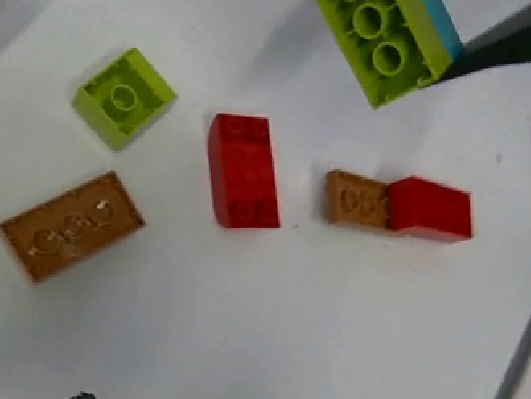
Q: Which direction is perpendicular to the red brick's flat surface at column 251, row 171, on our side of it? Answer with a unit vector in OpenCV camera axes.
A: x=0.44, y=-0.26, z=-0.86
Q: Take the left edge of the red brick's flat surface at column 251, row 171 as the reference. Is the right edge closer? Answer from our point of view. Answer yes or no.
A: no
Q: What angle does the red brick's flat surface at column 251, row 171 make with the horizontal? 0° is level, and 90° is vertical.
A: 2°
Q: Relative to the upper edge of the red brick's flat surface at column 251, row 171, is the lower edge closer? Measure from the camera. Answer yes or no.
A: yes
